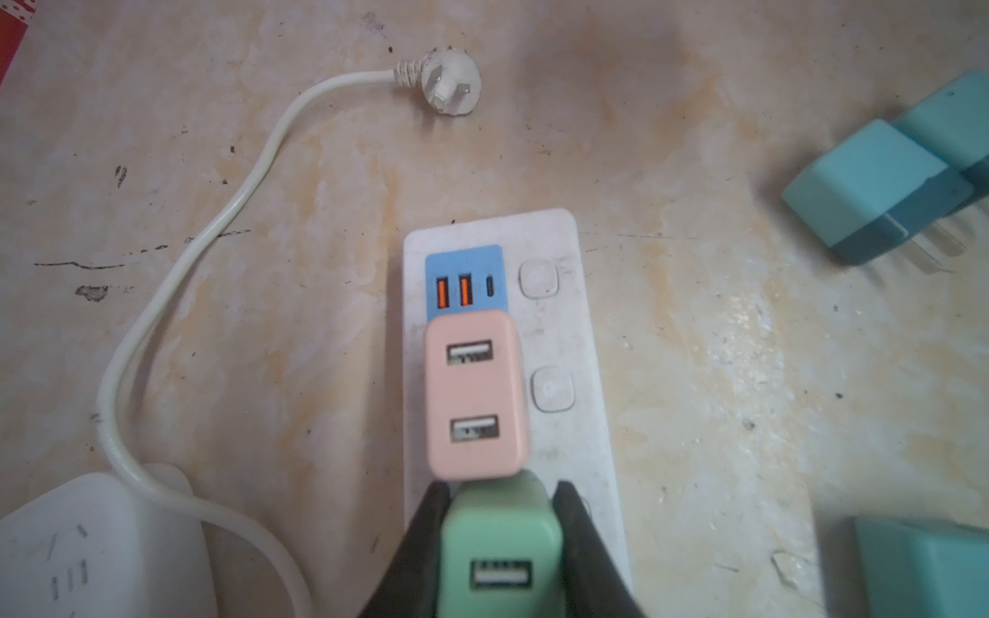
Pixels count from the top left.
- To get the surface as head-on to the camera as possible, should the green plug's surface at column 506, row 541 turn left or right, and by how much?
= 0 deg
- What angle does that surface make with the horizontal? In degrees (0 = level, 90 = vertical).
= 9 deg
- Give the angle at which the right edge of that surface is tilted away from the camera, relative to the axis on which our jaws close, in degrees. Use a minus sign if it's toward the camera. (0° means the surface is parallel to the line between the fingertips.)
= -1
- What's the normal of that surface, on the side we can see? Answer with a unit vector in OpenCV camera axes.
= x=-0.03, y=-0.16, z=-0.99
